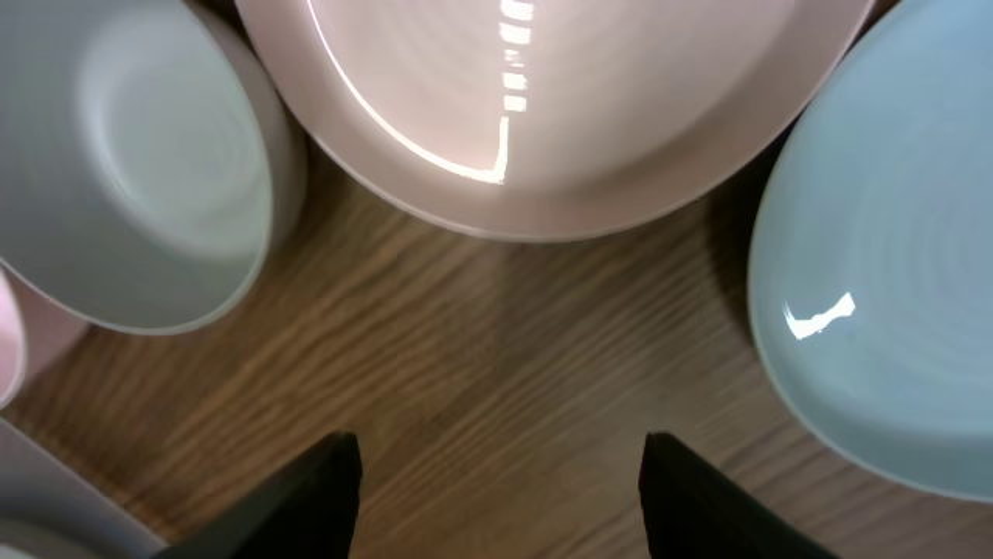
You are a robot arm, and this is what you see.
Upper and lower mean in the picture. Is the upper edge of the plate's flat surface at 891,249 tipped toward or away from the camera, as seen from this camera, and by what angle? toward the camera by 21°
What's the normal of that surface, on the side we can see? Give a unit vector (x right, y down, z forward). (-0.12, 0.36, -0.93)
